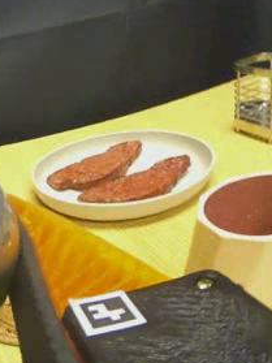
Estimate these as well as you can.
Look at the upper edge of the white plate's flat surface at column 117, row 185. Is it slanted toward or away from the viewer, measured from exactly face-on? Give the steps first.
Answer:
Normal (right, down, forward): (-0.05, -0.89, -0.46)
Result: away
